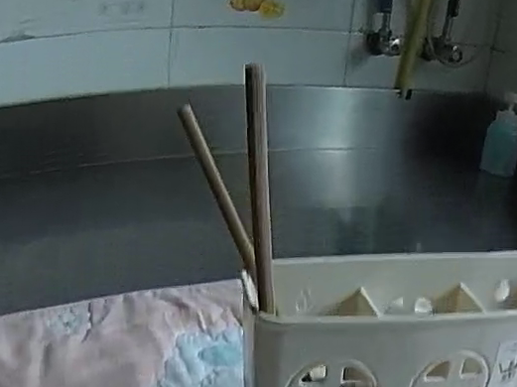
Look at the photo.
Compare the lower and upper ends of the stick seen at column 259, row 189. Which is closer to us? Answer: upper
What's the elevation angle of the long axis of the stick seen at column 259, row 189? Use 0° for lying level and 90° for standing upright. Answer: 83°
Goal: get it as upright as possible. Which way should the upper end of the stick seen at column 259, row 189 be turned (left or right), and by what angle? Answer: turn it 5° right
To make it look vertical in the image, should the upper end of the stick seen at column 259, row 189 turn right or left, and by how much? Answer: turn it 2° right
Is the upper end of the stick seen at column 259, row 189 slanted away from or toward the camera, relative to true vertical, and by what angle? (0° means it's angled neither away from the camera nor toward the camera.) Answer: 5° toward
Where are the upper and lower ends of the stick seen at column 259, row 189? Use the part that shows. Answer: column 255, row 64 and column 266, row 314
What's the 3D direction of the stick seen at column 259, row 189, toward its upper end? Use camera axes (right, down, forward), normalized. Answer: x=-0.05, y=-0.91, z=-0.42
